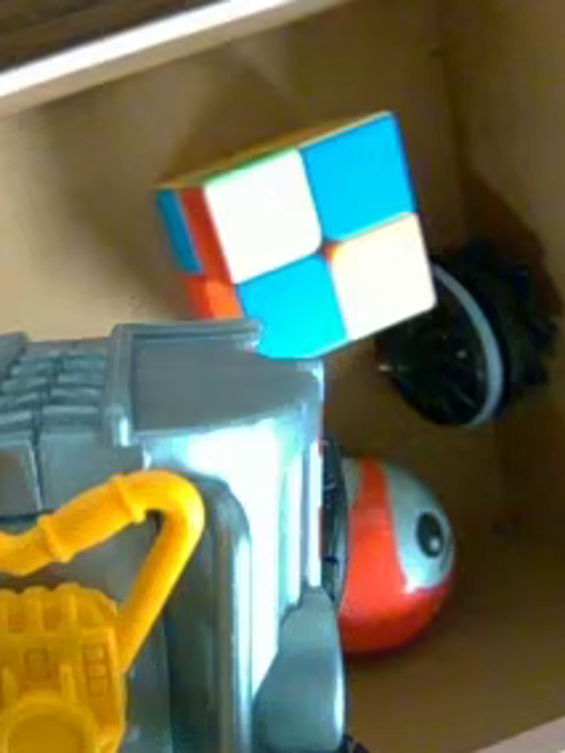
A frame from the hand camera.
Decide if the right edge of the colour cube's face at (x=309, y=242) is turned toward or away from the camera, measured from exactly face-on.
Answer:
away
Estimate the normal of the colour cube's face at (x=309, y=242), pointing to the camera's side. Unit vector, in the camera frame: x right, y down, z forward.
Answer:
(0.38, 0.21, -0.90)
